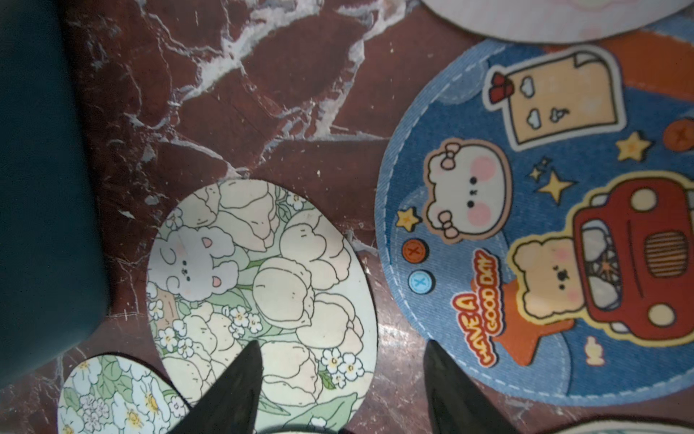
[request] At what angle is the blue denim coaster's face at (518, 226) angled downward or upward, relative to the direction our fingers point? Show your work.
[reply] Normal (right, down, forward): x=-0.21, y=0.12, z=-0.97
Fingers: x=-0.02, y=-0.46, z=0.89
Result: 20° up.
